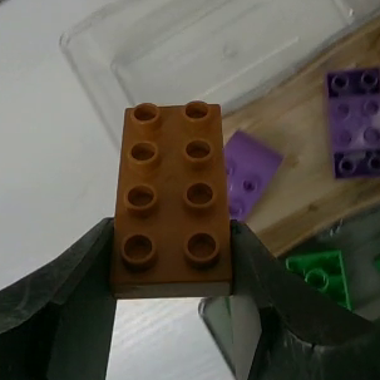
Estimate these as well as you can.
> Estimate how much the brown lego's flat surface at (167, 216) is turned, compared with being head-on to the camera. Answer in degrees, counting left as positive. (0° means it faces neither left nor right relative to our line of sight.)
7
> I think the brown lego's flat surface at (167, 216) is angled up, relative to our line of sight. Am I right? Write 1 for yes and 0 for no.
1
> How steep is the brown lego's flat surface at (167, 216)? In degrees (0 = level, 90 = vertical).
37°
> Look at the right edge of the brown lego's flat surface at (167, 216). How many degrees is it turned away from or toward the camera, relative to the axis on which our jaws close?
Toward the camera by 3°
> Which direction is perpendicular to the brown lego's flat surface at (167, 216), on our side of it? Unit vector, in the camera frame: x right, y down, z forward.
[-0.07, -0.58, -0.81]
